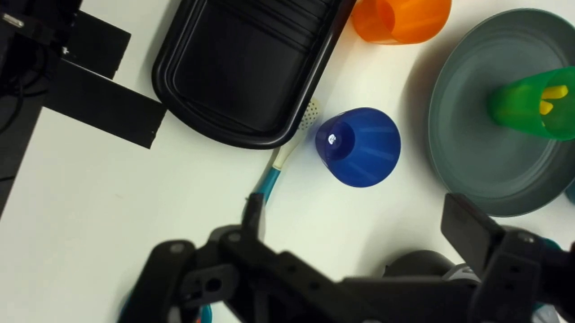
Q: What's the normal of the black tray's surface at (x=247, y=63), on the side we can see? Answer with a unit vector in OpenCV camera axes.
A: (0.23, 0.15, -0.96)
